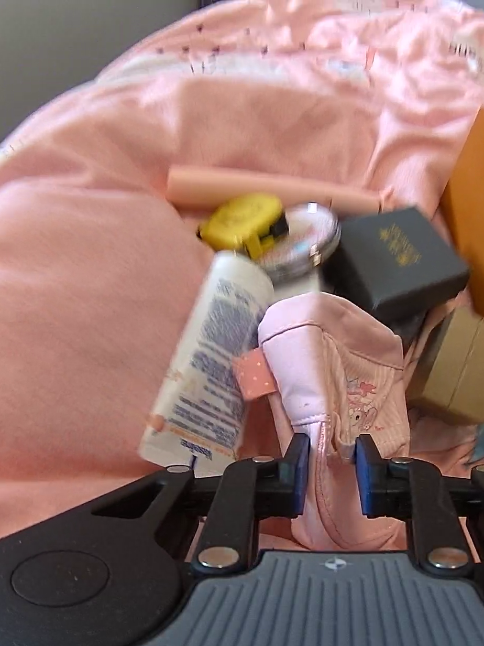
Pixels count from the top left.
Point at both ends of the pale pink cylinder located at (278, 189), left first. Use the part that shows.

(166, 185) and (390, 203)

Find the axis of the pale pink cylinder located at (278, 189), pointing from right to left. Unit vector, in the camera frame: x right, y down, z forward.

(-0.98, 0.02, -0.18)

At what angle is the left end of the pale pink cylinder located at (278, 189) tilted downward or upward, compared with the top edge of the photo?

5° up.

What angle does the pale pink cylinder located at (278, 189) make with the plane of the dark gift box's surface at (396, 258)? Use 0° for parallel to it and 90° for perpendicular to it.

15°.

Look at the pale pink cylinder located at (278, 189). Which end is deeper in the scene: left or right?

Right.

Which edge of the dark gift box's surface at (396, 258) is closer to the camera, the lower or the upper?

Lower.

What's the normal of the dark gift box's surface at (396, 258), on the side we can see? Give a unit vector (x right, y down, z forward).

(-0.13, -0.53, -0.84)

